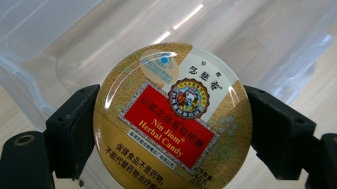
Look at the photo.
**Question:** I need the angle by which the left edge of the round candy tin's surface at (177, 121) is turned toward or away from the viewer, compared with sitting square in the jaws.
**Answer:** away by 1 degree

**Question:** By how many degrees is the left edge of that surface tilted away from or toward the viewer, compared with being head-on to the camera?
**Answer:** toward by 7 degrees

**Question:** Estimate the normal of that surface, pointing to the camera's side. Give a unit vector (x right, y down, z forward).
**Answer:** [0.07, -0.02, -1.00]

